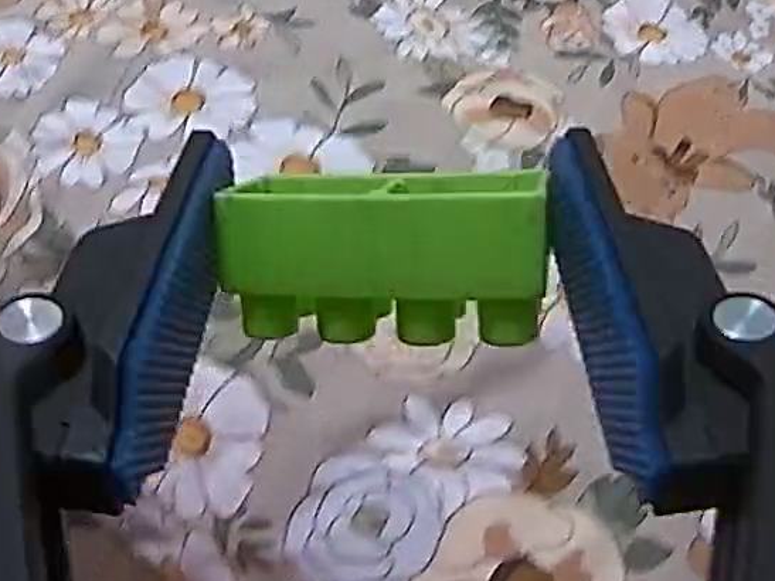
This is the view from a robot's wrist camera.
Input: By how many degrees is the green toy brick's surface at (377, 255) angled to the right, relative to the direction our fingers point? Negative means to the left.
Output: -11
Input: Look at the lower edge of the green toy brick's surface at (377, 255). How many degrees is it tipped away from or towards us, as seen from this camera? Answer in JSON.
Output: {"direction": "away", "degrees": 19}
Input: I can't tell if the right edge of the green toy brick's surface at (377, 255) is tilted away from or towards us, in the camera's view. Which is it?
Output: towards
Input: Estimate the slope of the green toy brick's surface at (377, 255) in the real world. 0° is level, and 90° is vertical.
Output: 57 deg
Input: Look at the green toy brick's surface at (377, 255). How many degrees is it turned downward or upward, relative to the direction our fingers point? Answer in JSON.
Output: {"direction": "up", "degrees": 16}
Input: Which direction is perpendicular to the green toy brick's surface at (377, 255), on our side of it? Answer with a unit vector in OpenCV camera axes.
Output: [-0.19, 0.36, -0.91]
